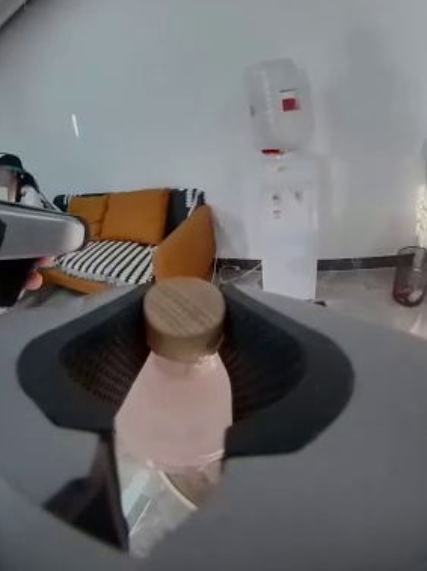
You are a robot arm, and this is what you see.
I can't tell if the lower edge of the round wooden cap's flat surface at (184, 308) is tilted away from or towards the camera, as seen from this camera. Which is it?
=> Towards the camera.
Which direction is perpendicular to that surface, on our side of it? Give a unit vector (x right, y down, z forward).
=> (0.09, -0.45, -0.89)
